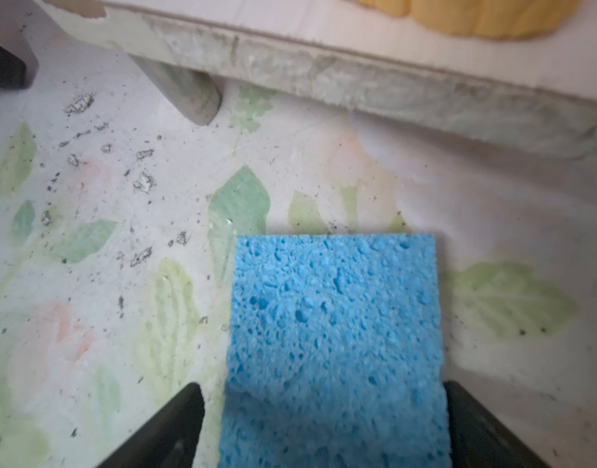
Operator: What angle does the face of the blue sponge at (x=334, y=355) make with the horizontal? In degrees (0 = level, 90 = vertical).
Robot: 1°
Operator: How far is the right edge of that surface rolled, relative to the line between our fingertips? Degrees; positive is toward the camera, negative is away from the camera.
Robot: 8
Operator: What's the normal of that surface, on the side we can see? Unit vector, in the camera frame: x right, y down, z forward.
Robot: x=-0.21, y=-0.28, z=-0.94
